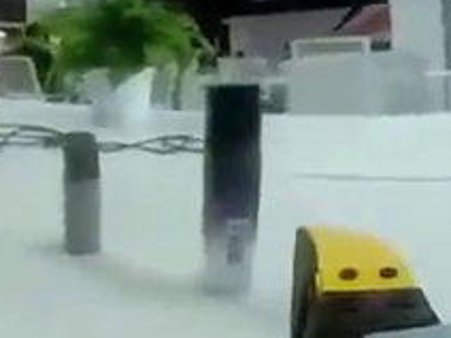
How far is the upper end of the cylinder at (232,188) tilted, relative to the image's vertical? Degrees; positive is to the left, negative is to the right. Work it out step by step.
Ends: upper (229,83); lower (230,292)
Result: 0
